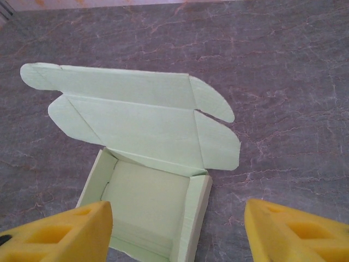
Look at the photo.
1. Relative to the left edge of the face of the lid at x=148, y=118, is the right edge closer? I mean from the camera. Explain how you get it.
Normal (right, down, forward): (-0.31, 0.79, -0.53)
Result: yes
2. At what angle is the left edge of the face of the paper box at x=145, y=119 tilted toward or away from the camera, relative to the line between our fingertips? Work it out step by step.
Normal (right, down, forward): (-0.30, 0.80, -0.53)
Line between the fingertips: (1.00, 0.00, -0.01)
Result: 17° away from the camera
